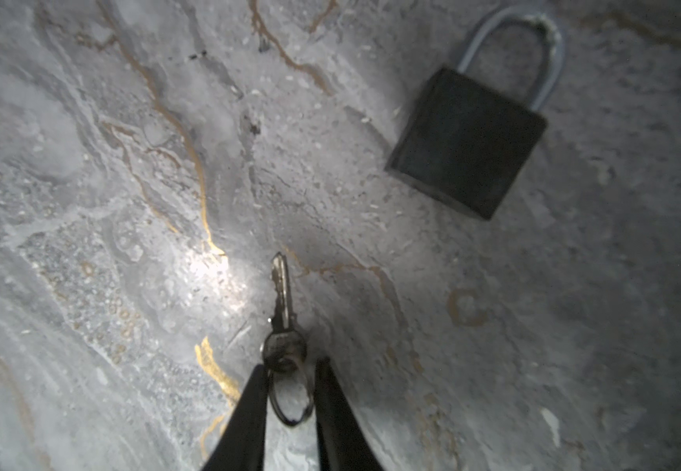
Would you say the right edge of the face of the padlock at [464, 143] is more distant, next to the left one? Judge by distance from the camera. yes
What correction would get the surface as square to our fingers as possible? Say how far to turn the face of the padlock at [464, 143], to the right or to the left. turn it right by 6°
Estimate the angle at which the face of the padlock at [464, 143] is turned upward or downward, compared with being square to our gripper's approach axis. up by 18°
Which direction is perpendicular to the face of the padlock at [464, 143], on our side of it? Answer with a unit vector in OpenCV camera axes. (0.09, 0.17, -0.98)
